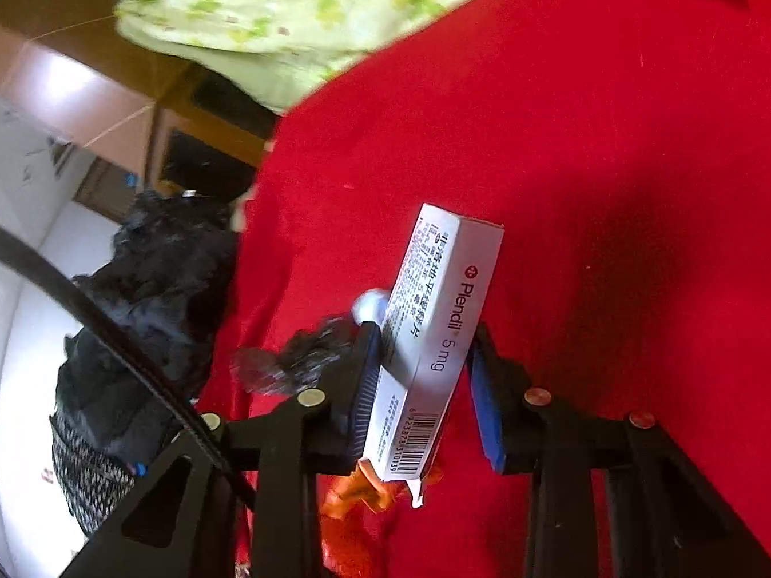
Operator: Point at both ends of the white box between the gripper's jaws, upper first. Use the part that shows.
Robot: 456,211 and 390,482
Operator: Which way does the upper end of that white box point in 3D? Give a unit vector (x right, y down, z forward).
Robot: [0.21, -0.96, -0.18]
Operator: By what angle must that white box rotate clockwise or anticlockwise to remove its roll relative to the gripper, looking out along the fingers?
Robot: turn it anticlockwise by 13 deg
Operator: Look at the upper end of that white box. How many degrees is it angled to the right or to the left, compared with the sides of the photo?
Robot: right by 14 deg
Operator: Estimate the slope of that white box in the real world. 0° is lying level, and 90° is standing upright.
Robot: 11 deg
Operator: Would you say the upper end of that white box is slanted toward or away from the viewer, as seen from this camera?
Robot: toward
